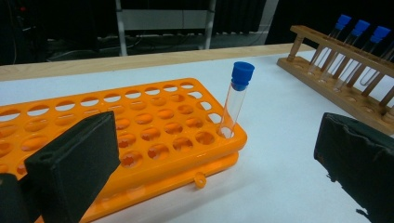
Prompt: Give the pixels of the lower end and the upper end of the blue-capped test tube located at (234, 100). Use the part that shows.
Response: (223, 137) and (246, 62)

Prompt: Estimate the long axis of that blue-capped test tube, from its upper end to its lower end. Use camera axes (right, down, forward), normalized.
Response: x=-0.13, y=0.76, z=0.64

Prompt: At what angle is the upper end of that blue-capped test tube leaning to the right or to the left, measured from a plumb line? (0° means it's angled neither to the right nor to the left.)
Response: 1 degree to the right

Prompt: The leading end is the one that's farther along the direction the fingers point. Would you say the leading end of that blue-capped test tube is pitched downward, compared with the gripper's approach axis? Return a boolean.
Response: True

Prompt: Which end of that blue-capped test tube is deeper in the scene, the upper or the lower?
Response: The lower end

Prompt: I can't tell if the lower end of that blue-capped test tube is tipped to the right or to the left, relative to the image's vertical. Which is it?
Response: To the left

